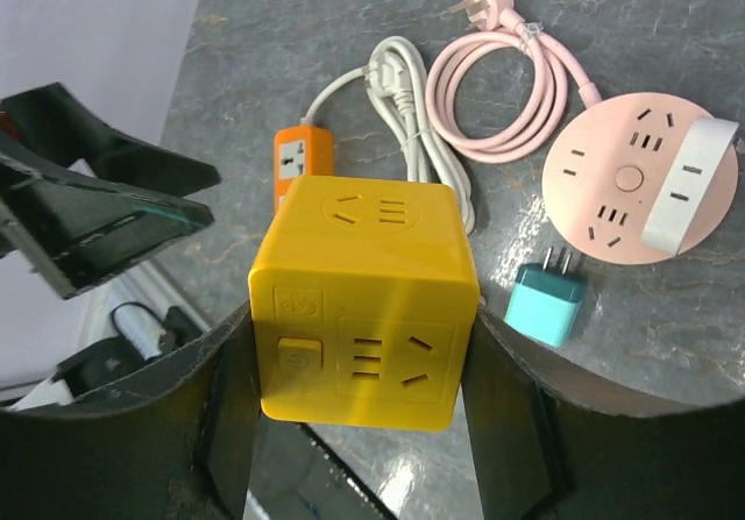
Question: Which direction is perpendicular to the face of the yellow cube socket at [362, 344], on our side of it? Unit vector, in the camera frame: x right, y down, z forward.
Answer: [-0.02, 0.45, -0.89]

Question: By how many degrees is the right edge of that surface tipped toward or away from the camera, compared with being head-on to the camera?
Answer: 3° toward

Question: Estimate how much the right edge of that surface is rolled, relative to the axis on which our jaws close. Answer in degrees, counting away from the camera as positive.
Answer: -2

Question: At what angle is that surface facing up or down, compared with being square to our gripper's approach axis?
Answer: 25° up

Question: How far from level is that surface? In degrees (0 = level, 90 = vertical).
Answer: 42°

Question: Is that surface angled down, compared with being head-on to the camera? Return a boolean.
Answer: true

